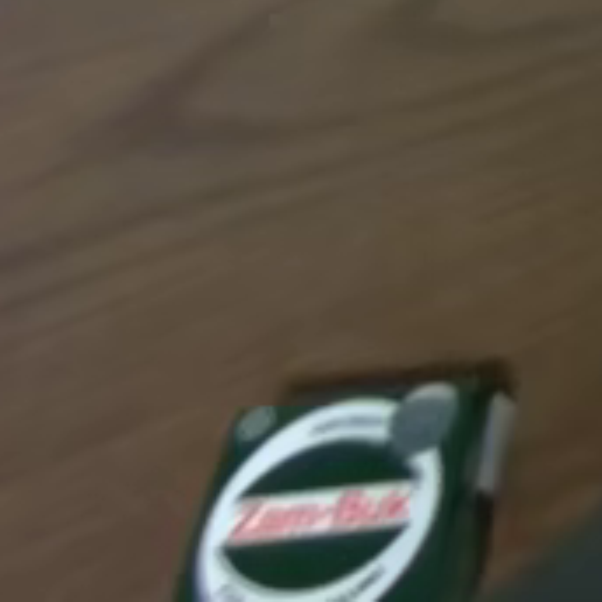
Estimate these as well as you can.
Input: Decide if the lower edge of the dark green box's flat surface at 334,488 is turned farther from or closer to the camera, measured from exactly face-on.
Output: Closer to the camera.
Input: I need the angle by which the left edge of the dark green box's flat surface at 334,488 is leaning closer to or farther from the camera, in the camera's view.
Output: Farther from the camera by 29°.
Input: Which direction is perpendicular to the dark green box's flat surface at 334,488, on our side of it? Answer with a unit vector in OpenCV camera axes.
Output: [-0.48, -0.42, -0.77]
